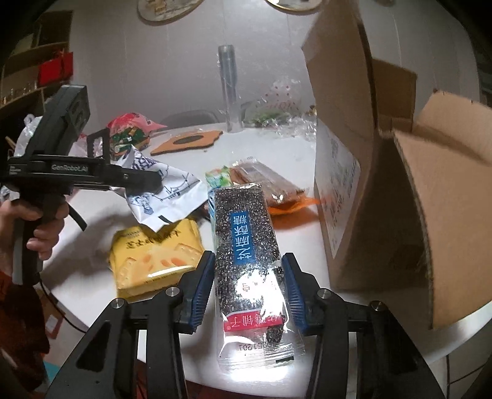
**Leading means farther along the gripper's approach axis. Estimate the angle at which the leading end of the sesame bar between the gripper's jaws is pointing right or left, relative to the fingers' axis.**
Left by 5 deg.

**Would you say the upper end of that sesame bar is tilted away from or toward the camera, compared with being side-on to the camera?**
Away from the camera.

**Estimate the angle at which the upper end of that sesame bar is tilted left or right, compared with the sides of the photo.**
Left by 6 deg.

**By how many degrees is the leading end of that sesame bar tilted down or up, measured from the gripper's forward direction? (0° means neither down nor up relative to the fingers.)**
Up by 30 deg.

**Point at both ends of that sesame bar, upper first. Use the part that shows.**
<240, 185> and <255, 344>

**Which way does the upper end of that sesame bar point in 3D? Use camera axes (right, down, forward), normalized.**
(-0.08, -0.66, 0.75)

